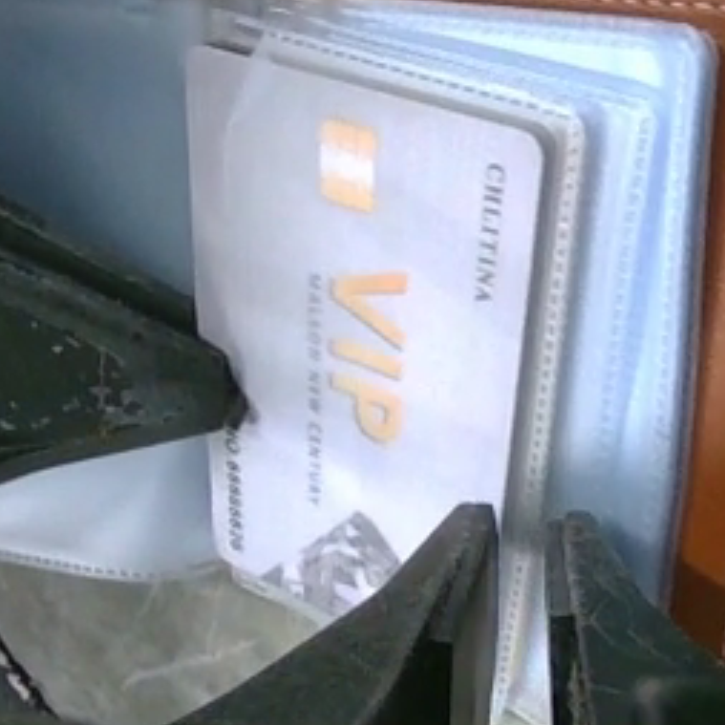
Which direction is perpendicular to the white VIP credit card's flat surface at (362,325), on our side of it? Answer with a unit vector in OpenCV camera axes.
(-0.63, 0.33, -0.70)

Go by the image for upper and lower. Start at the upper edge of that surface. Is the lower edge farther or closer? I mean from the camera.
farther

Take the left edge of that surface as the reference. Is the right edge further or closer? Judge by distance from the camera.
closer

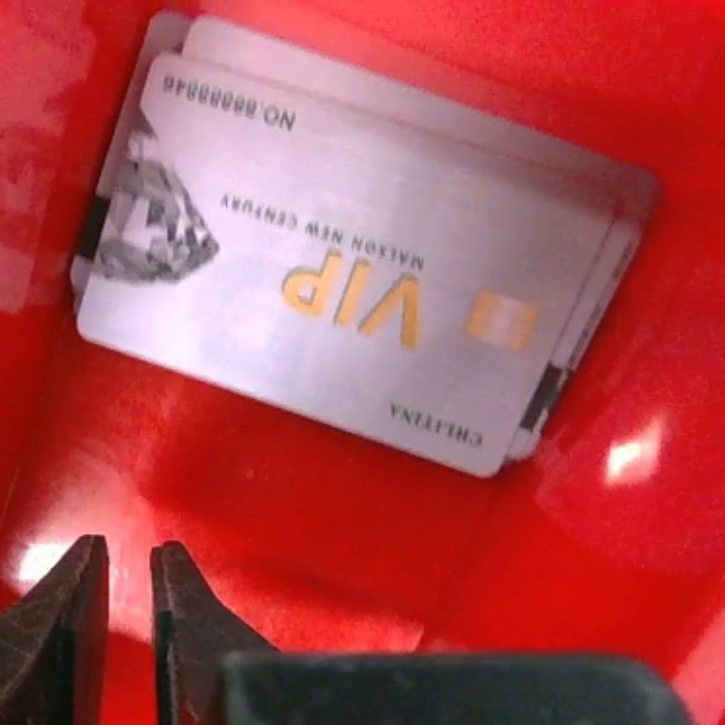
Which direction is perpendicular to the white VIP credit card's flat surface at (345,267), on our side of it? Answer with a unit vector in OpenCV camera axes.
(0.06, 0.13, -0.99)

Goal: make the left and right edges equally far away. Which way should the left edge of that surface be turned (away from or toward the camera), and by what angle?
turn it 2 deg away from the camera

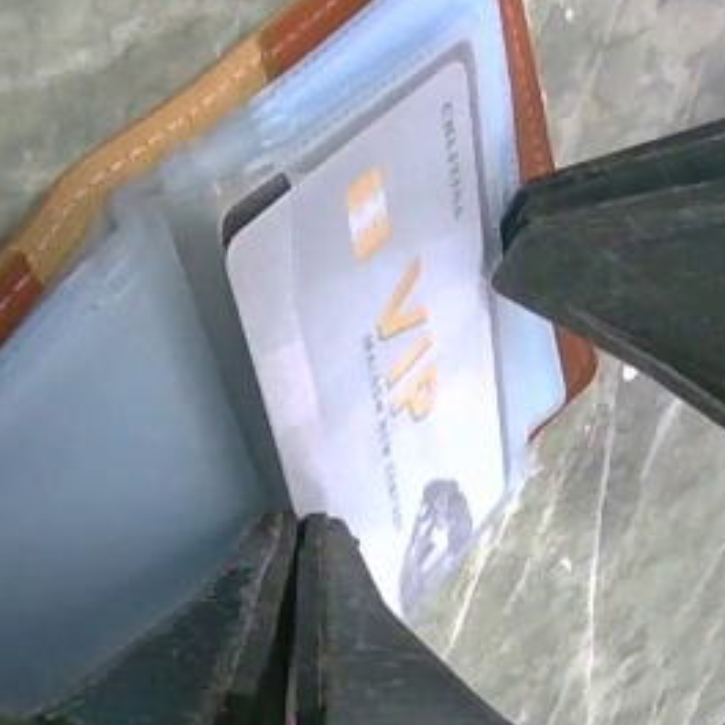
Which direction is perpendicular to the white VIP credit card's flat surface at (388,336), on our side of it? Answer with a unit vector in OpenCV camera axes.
(0.76, 0.21, -0.61)

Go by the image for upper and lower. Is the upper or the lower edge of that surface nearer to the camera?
upper

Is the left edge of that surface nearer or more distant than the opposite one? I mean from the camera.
nearer

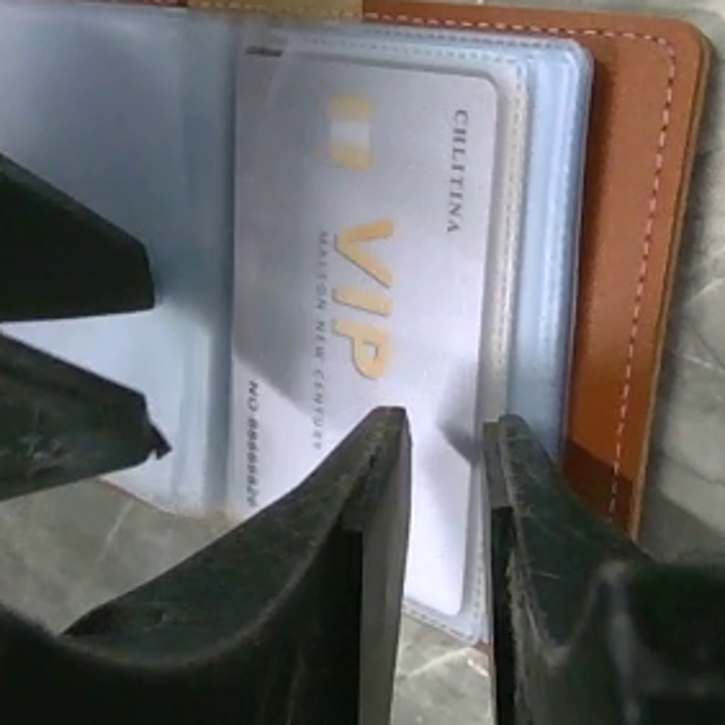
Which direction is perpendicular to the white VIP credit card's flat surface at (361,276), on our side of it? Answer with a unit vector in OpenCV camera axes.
(-0.67, 0.22, -0.71)

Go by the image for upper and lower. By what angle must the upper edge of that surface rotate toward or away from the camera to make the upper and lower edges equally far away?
turn it 12 deg away from the camera

